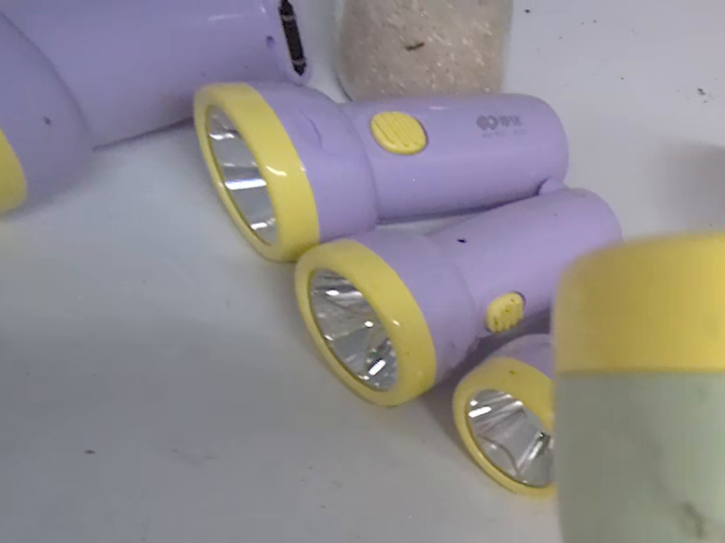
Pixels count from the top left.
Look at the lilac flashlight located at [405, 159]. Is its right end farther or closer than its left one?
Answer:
farther
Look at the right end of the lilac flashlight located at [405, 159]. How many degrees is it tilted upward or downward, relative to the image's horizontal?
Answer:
5° up
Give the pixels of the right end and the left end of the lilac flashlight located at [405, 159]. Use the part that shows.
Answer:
[567, 145] and [211, 177]
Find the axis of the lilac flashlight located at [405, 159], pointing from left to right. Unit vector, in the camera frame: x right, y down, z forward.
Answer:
x=0.86, y=-0.27, z=0.44
